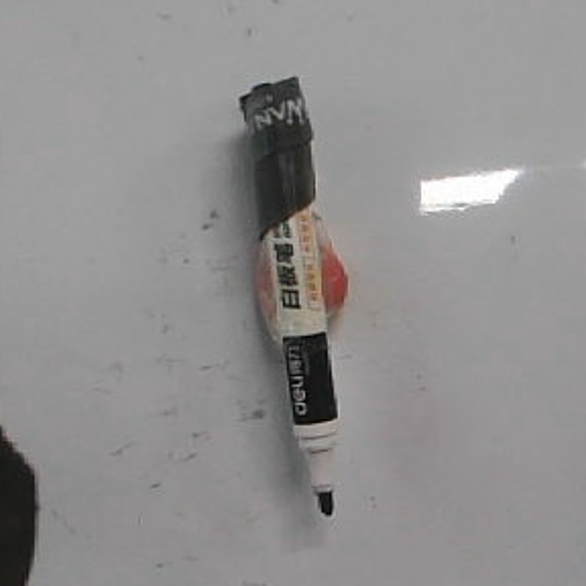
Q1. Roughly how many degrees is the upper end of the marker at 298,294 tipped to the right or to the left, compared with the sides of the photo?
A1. 7° left.

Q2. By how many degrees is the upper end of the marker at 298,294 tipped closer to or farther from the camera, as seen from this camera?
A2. 1° closer.

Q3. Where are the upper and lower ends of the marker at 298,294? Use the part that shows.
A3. 270,80 and 326,514

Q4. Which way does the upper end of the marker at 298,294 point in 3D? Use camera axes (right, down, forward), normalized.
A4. (-0.13, -0.99, -0.01)

